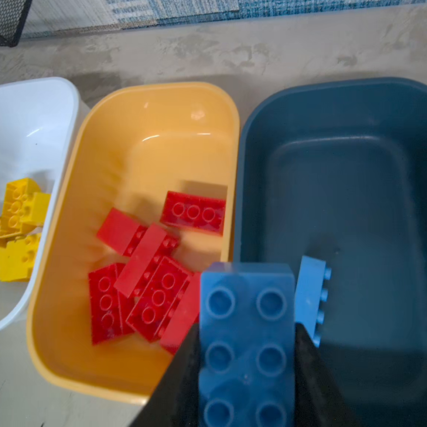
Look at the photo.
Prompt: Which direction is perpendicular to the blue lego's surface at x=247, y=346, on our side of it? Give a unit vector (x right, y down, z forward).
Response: x=-0.14, y=-0.04, z=-0.99

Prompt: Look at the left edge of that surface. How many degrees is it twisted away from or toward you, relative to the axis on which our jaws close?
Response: 0°

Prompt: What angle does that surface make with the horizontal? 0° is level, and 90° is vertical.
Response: 17°

